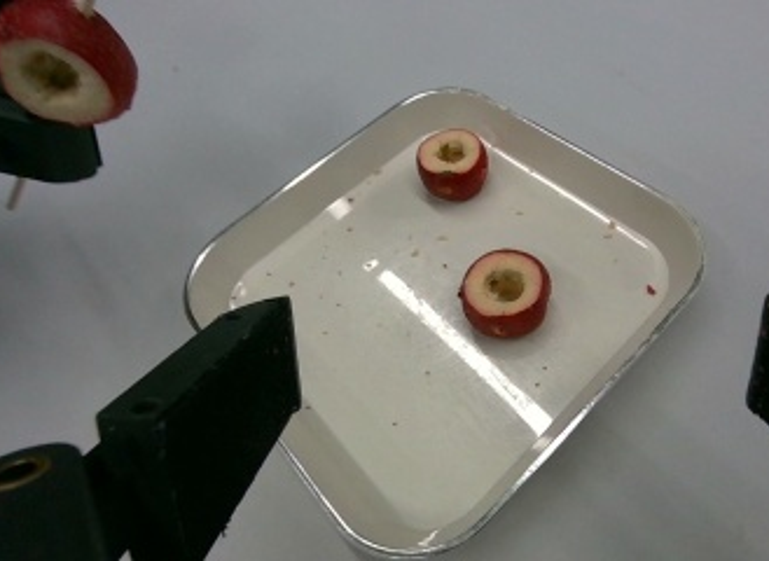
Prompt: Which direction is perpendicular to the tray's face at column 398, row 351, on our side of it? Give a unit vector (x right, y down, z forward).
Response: x=-0.29, y=-0.52, z=-0.80

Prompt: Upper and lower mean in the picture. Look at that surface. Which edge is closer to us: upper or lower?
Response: Lower

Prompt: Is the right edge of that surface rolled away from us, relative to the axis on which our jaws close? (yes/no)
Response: No

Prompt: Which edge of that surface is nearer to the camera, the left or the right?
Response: Right

